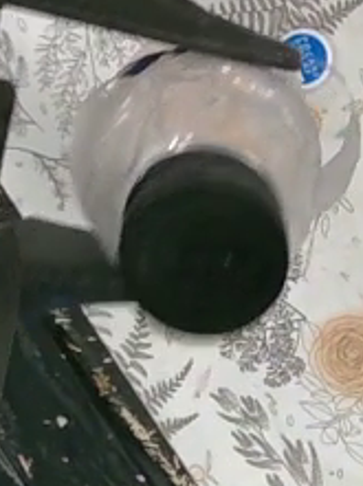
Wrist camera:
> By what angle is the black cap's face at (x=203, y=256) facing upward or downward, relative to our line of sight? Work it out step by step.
Normal (right, down, forward): [-0.03, 0.33, -0.94]
Result: 20 degrees down
